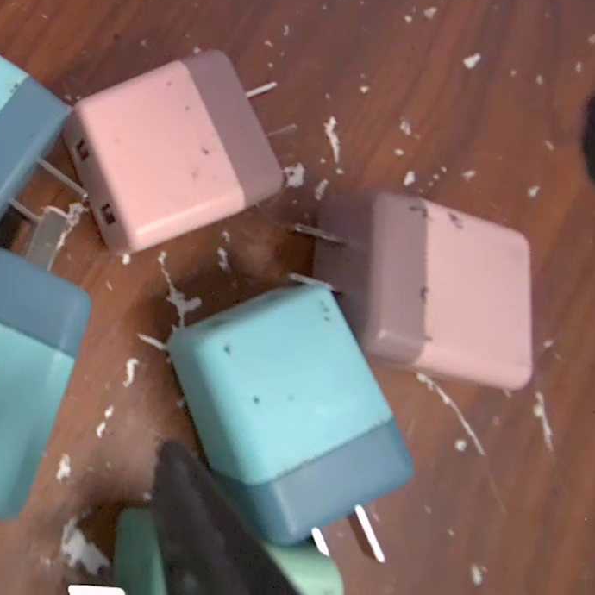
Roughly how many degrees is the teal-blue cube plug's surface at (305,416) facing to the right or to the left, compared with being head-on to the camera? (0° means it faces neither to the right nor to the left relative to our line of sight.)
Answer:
32° right
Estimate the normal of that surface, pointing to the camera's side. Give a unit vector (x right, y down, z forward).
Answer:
[0.52, -0.08, -0.85]
